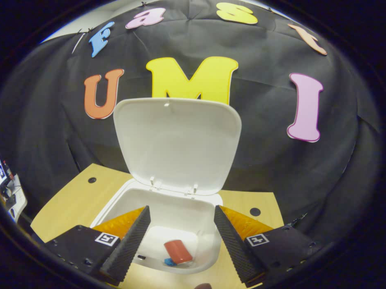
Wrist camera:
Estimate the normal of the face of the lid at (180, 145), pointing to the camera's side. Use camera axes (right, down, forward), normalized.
x=-0.15, y=0.47, z=-0.87
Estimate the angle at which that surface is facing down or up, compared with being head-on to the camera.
29° down
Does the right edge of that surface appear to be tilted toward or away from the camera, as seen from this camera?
toward the camera
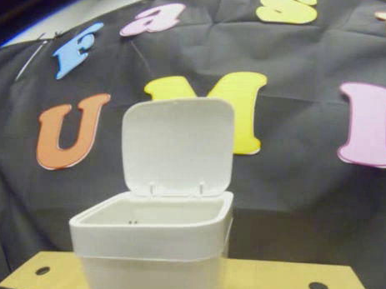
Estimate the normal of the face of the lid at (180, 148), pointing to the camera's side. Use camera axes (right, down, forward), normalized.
x=-0.21, y=0.02, z=-0.98
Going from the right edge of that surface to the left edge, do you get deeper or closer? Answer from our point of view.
deeper
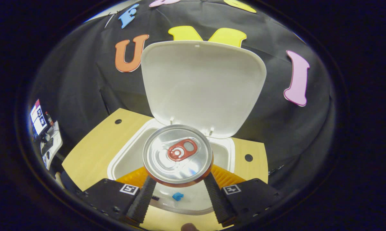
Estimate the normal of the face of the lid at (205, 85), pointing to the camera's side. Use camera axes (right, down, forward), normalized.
x=-0.25, y=0.61, z=-0.76
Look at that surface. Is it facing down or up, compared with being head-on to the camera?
down
